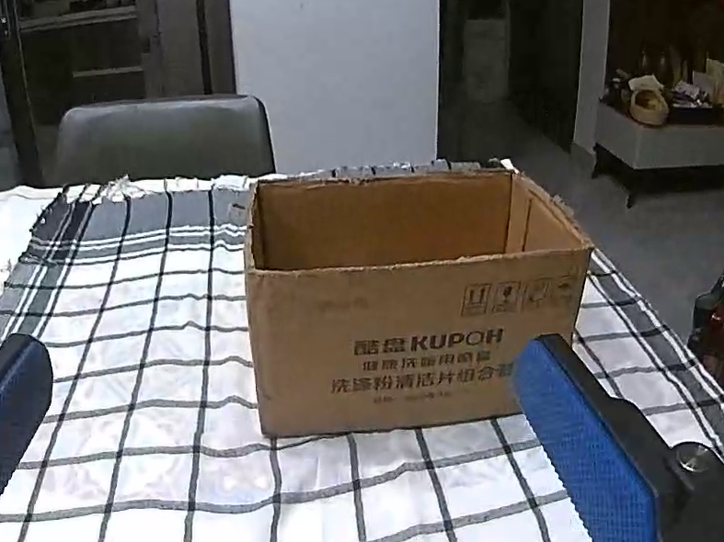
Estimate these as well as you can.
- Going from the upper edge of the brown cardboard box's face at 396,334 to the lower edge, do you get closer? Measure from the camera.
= no
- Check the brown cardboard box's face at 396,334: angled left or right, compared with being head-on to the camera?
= right
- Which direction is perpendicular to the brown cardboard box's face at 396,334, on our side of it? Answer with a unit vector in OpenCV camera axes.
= x=0.12, y=0.53, z=-0.84
